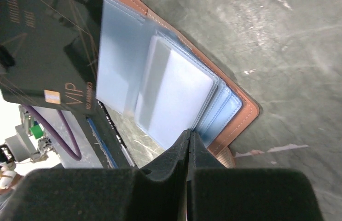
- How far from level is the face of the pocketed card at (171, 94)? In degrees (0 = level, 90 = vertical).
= 5°.
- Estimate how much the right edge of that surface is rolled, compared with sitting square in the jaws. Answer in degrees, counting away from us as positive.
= -32
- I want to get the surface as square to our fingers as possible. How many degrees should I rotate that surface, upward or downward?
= Turn it down by 24°.
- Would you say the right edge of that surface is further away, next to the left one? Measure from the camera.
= No.
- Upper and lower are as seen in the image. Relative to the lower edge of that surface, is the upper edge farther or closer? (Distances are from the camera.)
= Closer.
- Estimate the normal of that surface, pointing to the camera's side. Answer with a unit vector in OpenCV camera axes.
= [-0.64, 0.38, -0.67]
